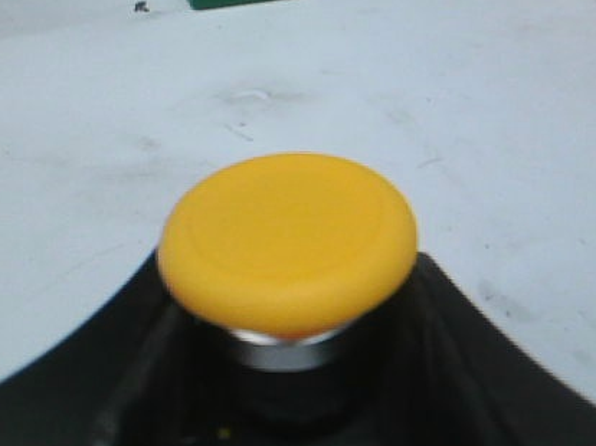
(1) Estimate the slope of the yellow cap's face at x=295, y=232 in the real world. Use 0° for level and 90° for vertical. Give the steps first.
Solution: Normal (right, down, forward): (0.02, -0.73, -0.68)
Up: (0.11, -0.64, -0.76)
Result: 9 degrees
